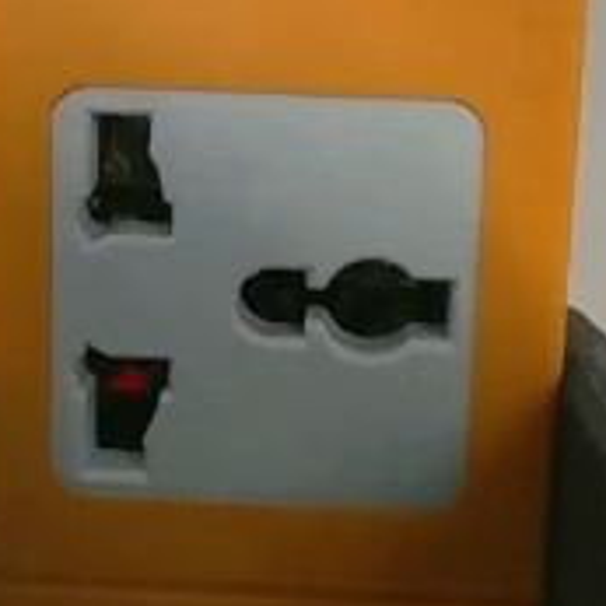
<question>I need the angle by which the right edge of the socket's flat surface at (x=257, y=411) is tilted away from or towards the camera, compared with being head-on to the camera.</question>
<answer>towards the camera by 4 deg</answer>
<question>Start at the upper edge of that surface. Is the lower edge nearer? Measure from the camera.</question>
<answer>no</answer>
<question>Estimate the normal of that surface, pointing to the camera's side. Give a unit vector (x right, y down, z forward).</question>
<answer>[-0.04, 0.27, -0.96]</answer>
